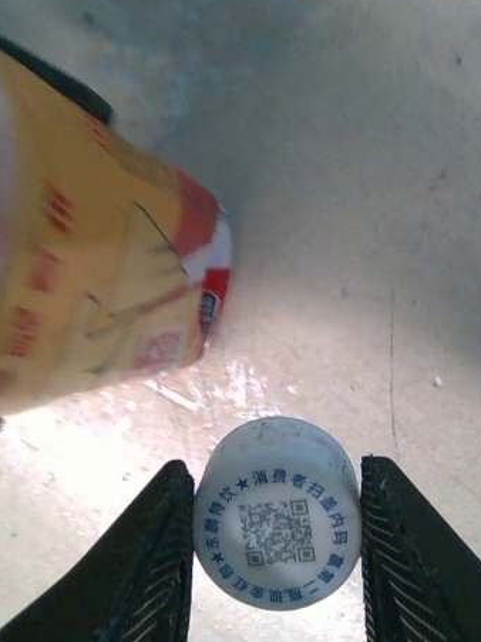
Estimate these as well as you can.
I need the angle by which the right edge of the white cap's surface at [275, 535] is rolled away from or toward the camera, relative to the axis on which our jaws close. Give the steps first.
Normal (right, down, forward): [-0.07, 0.26, -0.96]
Line between the fingertips: [1.00, -0.01, -0.08]
Result: 0°
